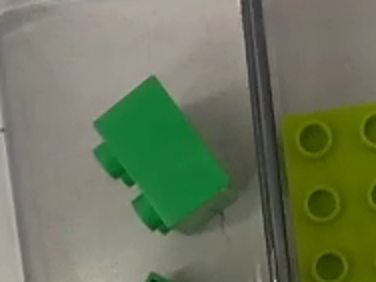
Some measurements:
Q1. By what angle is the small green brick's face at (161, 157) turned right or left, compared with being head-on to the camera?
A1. Left by 10°

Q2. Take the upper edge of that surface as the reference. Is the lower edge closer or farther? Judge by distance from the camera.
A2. Closer

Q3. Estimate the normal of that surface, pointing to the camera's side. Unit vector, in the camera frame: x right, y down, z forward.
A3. x=-0.14, y=-0.19, z=-0.97

